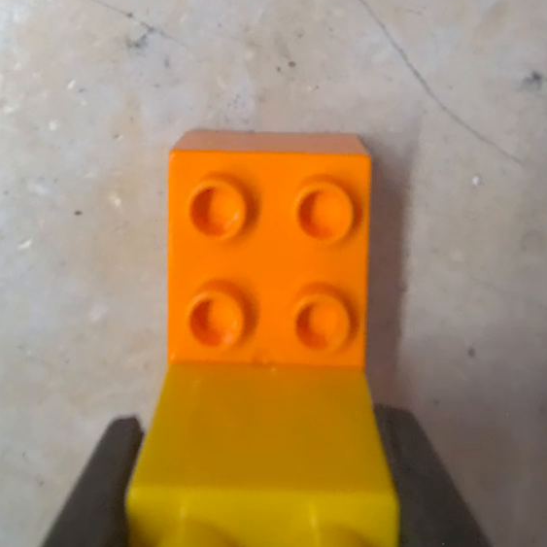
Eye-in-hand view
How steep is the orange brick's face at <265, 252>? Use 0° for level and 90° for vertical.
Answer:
7 deg.
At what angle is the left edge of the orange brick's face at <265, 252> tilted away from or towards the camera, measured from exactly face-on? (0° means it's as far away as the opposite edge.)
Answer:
0 deg.
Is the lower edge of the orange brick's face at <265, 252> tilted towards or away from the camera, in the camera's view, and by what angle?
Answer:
Away by 11 deg.
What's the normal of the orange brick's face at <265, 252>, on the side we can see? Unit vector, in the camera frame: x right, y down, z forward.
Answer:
(0.00, 0.22, -0.98)
